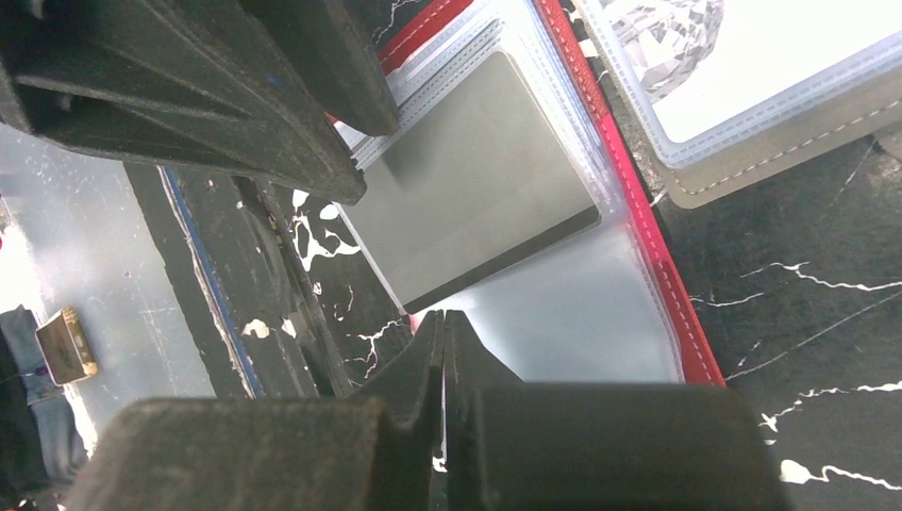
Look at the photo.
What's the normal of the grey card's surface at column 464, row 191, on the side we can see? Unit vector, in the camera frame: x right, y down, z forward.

[-0.54, 0.30, -0.79]

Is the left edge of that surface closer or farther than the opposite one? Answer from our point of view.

farther

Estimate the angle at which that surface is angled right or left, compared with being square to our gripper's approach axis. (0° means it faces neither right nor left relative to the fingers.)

left by 37 deg

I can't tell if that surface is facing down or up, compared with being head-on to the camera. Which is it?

down

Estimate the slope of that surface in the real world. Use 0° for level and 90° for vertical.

4 deg

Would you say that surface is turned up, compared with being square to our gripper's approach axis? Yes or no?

yes

